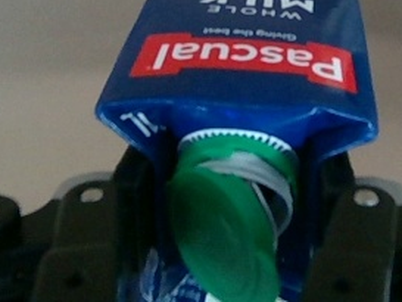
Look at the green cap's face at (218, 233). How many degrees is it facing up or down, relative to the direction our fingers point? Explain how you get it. Normal (right, down, forward): x=-0.49, y=0.38, z=-0.79
Fingers: x=0.12, y=-0.40, z=0.91
Result: 0°.
